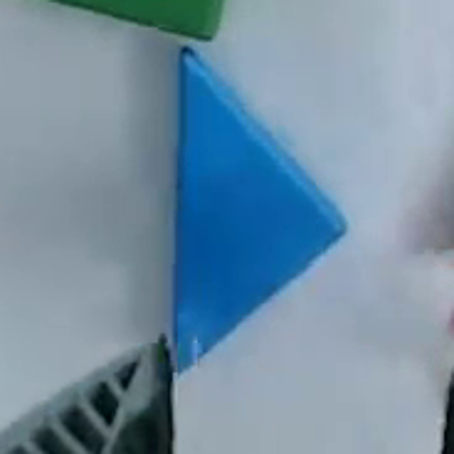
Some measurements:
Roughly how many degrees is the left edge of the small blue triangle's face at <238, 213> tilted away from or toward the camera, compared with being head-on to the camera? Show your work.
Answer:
Normal (right, down, forward): (-0.10, 0.27, -0.96)
Result: 5° away
